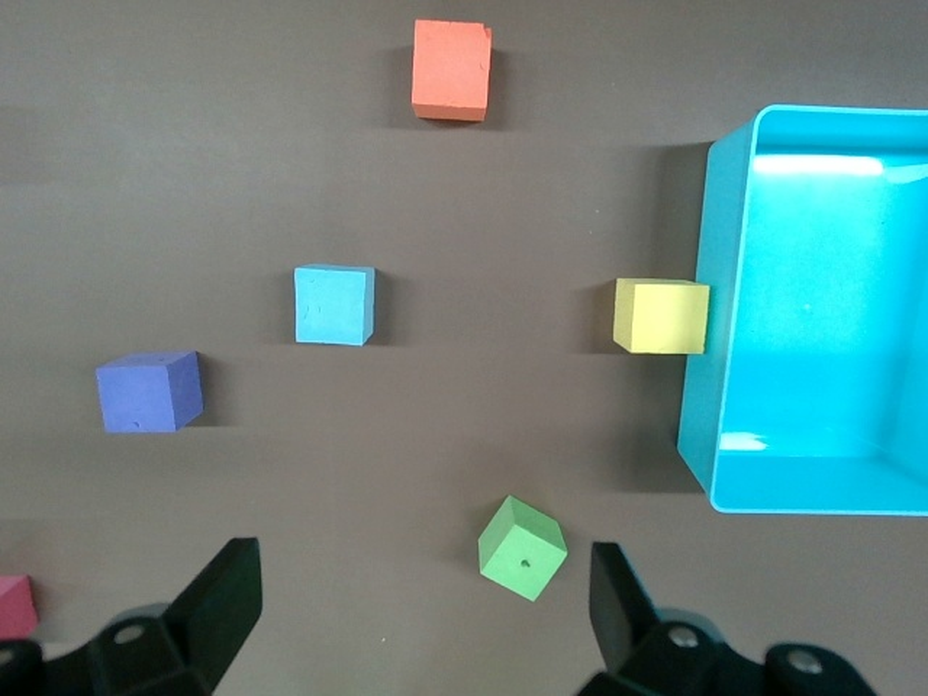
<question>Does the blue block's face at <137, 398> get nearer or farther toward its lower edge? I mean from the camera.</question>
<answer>Farther.</answer>
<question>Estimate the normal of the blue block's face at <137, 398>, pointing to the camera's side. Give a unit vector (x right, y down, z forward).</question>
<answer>x=0.03, y=0.24, z=-0.97</answer>
